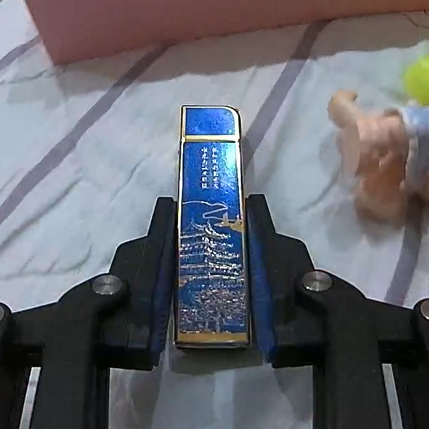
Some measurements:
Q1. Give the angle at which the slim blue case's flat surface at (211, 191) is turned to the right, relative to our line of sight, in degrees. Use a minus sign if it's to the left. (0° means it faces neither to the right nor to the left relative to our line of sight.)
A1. -3

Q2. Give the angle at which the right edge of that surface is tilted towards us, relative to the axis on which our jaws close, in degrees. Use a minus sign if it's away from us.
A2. 4

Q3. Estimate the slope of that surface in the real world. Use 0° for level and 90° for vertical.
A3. 1°

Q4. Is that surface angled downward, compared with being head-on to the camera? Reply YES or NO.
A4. NO

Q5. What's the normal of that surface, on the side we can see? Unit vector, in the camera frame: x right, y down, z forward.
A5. x=-0.03, y=-0.44, z=-0.90

